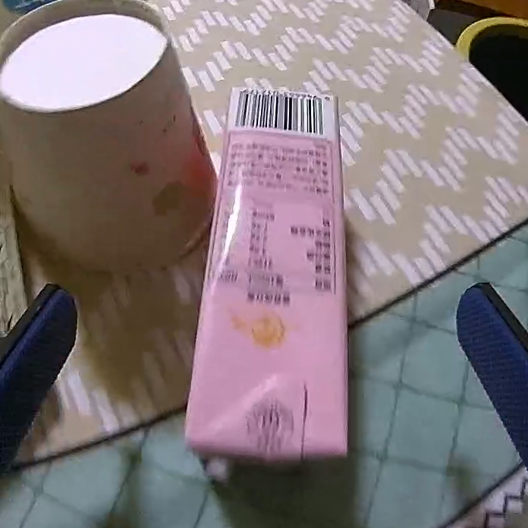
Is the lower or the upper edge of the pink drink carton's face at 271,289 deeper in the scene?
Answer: The upper edge.
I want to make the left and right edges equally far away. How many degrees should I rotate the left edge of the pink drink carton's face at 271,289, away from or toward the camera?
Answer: Turn it away from the camera by 7°.
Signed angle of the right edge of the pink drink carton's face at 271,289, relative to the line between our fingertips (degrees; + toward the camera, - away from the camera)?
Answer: -4
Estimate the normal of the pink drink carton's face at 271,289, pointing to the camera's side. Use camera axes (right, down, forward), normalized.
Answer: [0.10, -0.42, -0.90]
